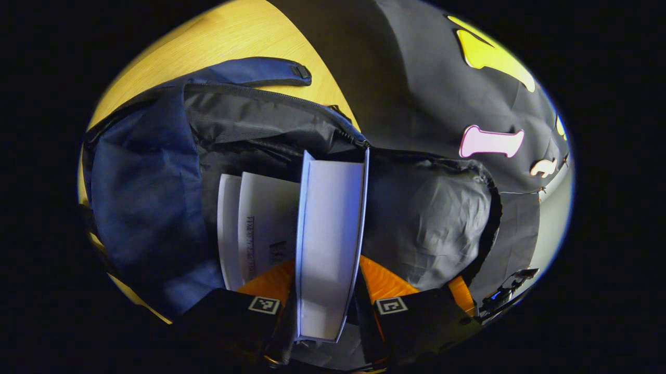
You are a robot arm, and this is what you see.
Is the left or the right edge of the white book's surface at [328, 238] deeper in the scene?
left

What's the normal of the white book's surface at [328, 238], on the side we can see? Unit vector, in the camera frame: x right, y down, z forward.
[-0.12, -0.09, -0.99]

